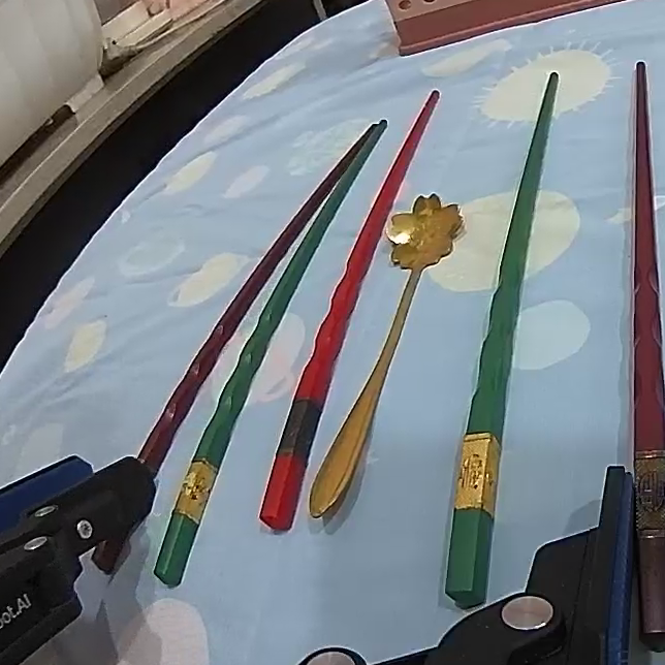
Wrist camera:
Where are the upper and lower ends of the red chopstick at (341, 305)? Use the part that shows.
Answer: (437, 91) and (272, 528)
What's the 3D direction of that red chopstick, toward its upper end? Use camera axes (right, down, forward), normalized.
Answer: [0.27, -0.71, 0.65]
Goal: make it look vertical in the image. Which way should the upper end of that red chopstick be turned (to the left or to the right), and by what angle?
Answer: turn it 21 deg to the left
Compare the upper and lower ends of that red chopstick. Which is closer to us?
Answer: the lower end
